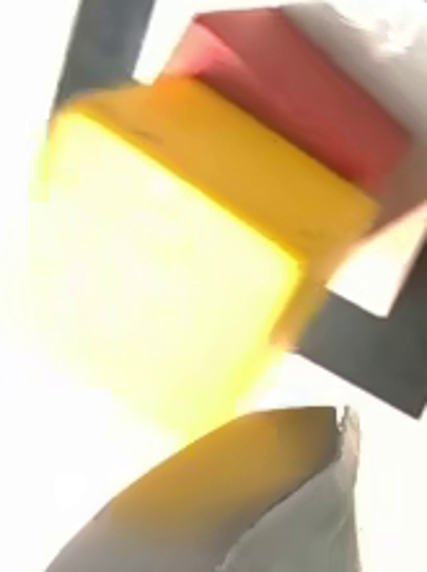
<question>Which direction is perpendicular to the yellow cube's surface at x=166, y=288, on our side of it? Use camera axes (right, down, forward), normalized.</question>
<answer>x=-0.36, y=0.26, z=-0.90</answer>
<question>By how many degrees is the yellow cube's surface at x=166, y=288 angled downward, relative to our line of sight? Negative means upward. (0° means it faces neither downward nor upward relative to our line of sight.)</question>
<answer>17</answer>
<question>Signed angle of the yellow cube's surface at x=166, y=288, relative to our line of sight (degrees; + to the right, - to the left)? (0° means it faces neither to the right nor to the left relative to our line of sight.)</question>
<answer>-24</answer>
